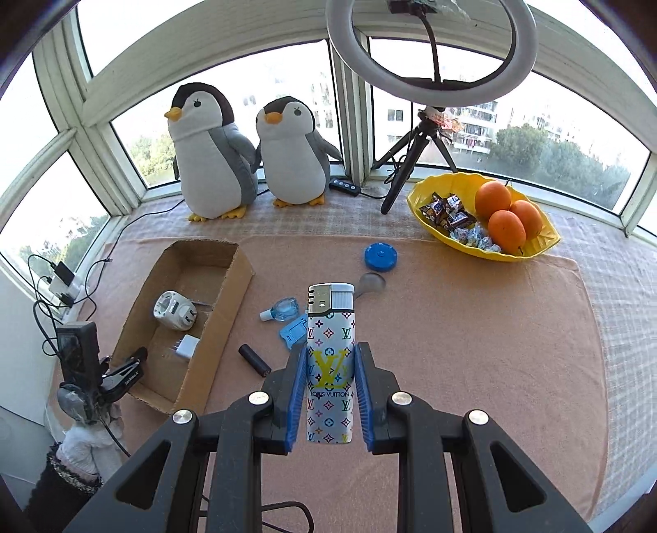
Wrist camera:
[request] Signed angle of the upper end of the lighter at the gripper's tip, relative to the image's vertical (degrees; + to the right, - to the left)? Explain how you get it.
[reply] Ends: upper (x=333, y=282); lower (x=331, y=443)
Result: 1
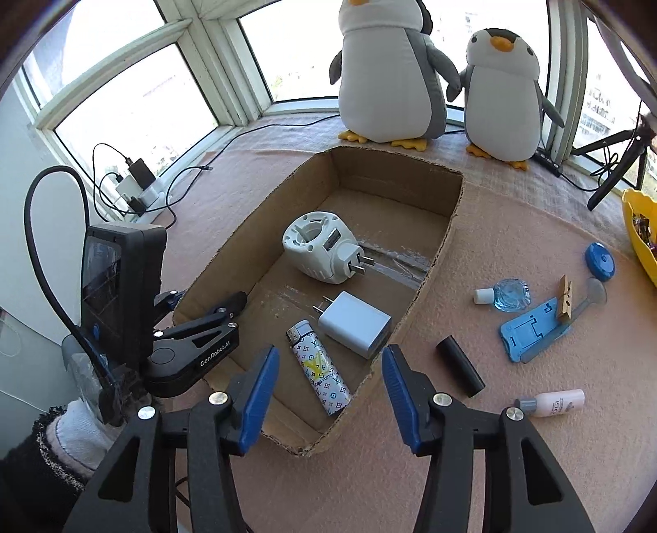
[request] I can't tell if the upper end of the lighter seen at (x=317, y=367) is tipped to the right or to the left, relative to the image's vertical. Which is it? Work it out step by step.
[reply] Ends: upper (x=295, y=324); lower (x=341, y=410)
Result: To the left
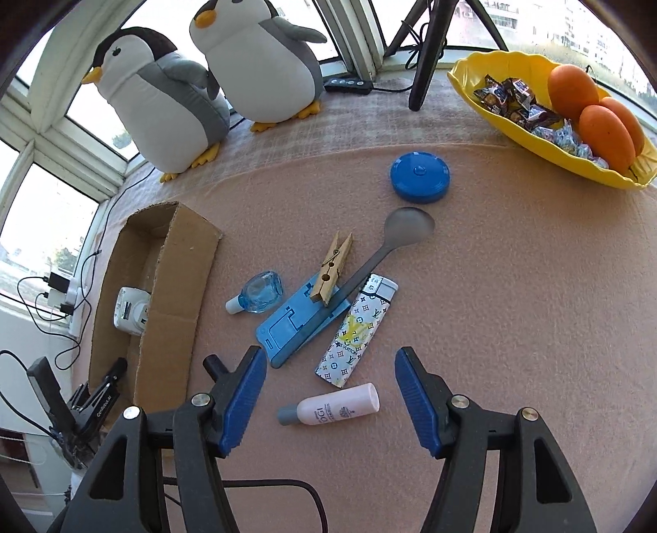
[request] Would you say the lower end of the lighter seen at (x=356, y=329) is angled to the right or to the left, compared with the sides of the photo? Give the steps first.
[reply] Ends: lower (x=328, y=382); upper (x=383, y=276)
Result: To the left
